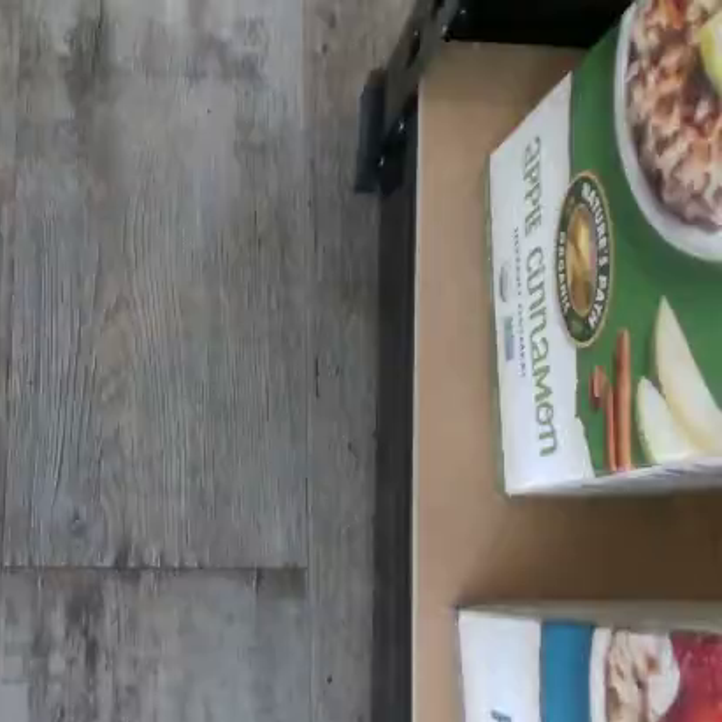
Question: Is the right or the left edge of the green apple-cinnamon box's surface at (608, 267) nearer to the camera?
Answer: the right edge

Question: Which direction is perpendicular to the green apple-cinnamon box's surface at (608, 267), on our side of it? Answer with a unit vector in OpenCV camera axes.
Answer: (-0.97, 0.00, -0.23)

